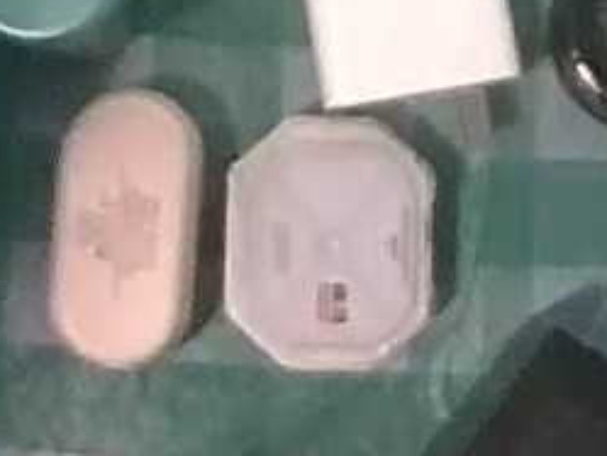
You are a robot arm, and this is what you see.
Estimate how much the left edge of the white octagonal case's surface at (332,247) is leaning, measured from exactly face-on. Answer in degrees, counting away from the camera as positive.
-3

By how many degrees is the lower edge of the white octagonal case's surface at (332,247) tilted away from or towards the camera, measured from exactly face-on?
2° away.

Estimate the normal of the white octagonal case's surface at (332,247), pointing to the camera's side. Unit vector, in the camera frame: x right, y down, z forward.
(0.04, 0.02, -1.00)

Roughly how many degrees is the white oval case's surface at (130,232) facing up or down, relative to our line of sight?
1° down.

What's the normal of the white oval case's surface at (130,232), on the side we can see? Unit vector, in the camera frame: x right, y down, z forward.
(0.04, 0.01, -1.00)

